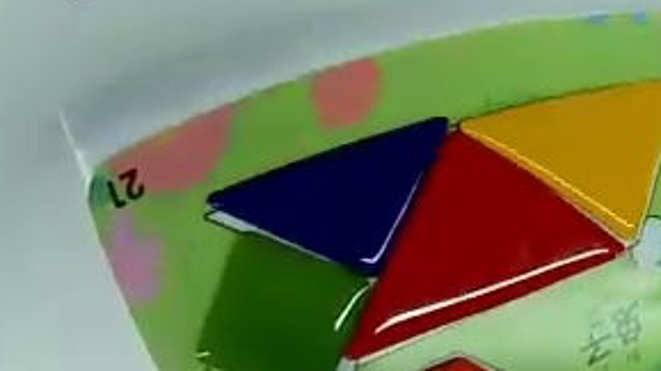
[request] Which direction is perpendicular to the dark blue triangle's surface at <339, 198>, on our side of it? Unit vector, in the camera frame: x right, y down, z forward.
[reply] (0.10, -0.14, -0.99)
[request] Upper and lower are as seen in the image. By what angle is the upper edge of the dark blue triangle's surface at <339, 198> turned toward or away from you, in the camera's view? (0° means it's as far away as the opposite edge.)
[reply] 6 deg away
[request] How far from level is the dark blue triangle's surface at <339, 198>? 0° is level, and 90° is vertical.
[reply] 1 deg
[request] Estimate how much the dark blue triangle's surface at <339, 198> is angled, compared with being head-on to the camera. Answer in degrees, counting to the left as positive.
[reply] -7
